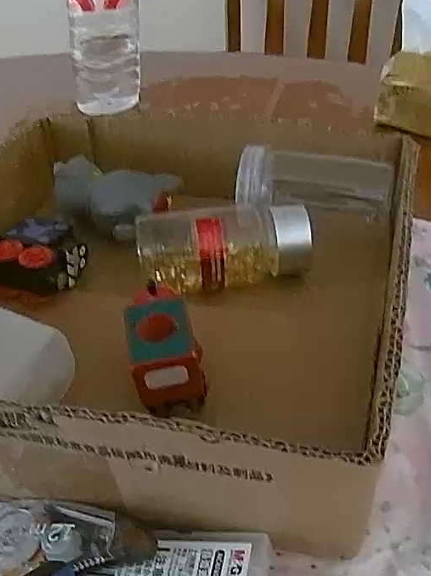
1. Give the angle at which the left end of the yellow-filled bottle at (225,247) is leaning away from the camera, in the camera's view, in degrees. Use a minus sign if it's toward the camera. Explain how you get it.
Ends: left (137,258); right (312,239)
Axis, right to left (right, down, forward): (-0.99, 0.12, -0.11)
Result: -8
